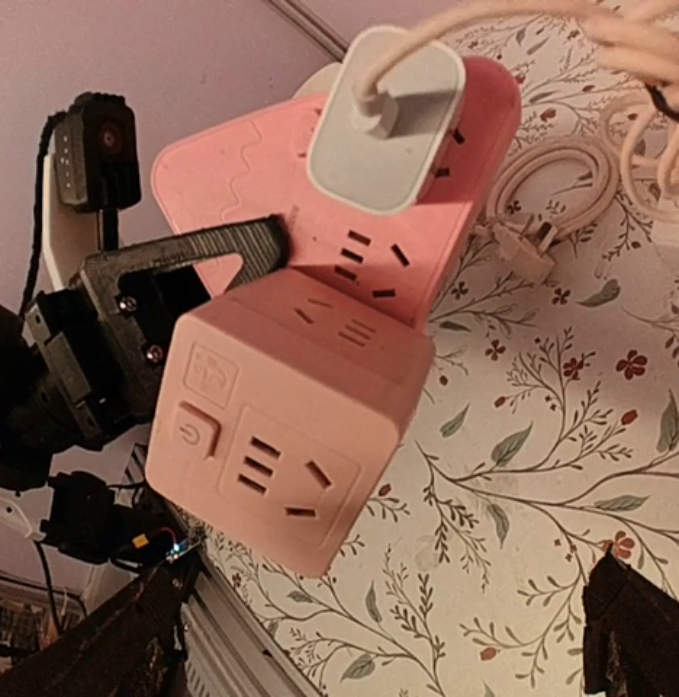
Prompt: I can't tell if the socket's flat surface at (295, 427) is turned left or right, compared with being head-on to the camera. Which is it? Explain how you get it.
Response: Normal (right, down, forward): (-0.26, 0.31, -0.91)
Result: left

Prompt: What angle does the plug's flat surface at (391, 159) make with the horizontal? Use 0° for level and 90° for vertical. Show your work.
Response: Normal (right, down, forward): (-0.23, 0.35, -0.91)
Up: (-0.71, -0.39, -0.59)
Result: 56 deg

